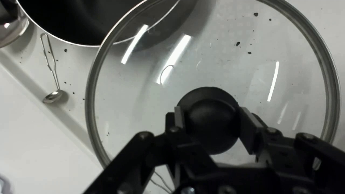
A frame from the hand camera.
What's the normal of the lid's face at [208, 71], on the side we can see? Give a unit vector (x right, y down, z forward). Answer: x=-0.19, y=0.10, z=-0.98
